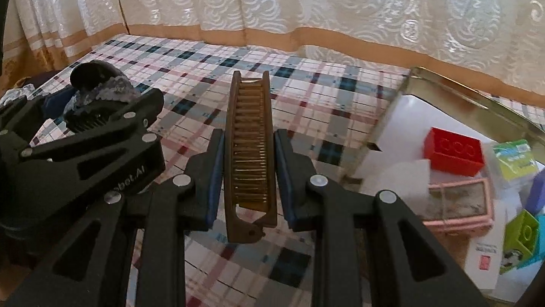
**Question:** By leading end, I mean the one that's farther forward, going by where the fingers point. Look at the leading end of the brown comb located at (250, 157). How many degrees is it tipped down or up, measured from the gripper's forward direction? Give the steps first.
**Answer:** Ends: upper (249, 70); lower (251, 243)
Axis, lower to upper (right, down, forward): (-0.06, -0.91, 0.41)
Fingers: (-0.10, -0.56, 0.82)
Result: 32° up

